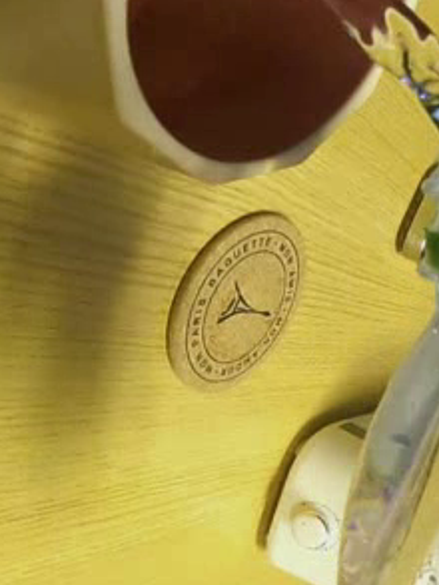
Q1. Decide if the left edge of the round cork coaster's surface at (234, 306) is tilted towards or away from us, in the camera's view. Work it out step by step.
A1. Normal (right, down, forward): (0.74, 0.32, -0.59)
Result: towards

